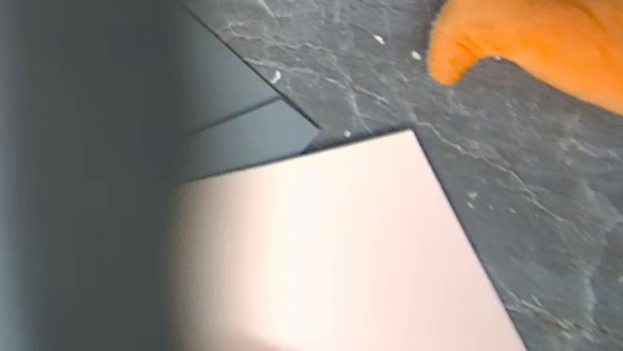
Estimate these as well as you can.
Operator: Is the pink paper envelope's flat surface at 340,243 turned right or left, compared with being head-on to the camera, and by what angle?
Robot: right by 18°
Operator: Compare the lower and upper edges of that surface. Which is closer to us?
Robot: upper
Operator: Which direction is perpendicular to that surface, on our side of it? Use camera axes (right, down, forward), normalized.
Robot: (0.29, 0.10, -0.95)
